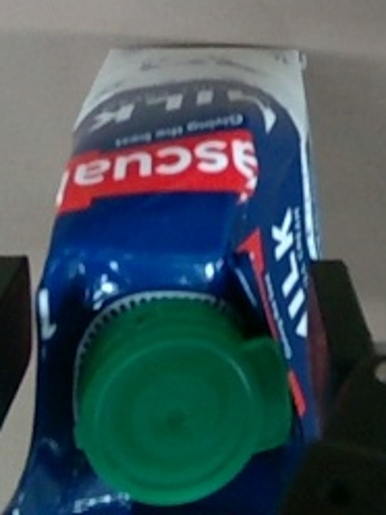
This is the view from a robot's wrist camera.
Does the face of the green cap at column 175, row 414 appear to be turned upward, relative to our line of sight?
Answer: Nope
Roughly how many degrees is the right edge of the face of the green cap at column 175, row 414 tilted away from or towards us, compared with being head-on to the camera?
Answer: Away by 1°
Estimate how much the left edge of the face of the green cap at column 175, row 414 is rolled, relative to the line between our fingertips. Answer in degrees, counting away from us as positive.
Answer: -3
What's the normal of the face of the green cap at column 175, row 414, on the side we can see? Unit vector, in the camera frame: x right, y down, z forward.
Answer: (0.03, 0.28, -0.96)
